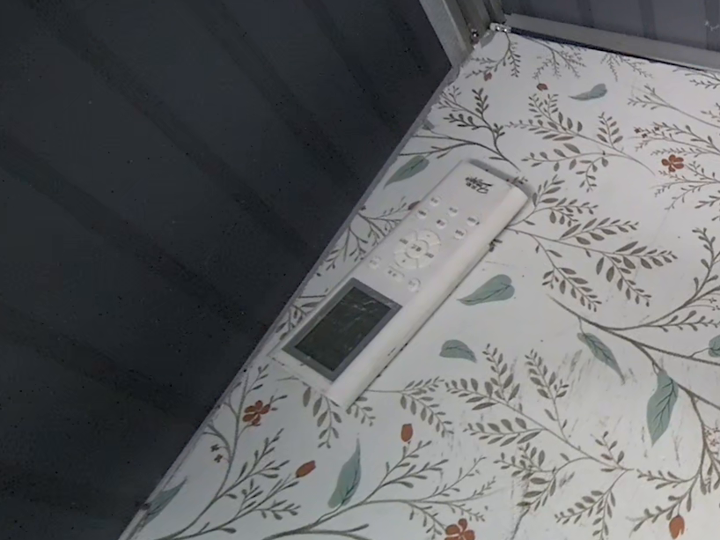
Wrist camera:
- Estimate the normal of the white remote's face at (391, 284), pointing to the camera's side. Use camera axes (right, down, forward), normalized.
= [-0.47, -0.55, -0.70]
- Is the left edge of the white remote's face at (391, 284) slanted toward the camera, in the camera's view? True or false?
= false
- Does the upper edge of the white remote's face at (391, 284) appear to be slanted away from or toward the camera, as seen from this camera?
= away
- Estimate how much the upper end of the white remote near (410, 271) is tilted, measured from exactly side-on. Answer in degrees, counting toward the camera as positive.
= -12
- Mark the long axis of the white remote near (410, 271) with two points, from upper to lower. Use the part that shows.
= (499, 170) and (310, 385)
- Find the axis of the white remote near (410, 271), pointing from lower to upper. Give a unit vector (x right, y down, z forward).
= [0.63, -0.76, 0.17]
